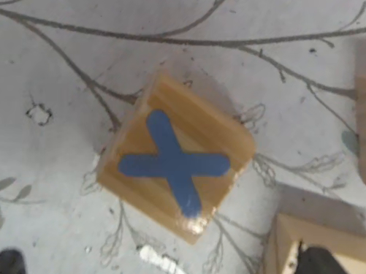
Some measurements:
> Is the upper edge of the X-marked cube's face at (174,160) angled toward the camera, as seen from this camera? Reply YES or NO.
YES
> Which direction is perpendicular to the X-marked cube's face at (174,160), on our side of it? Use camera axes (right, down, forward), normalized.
[0.08, 0.32, -0.94]
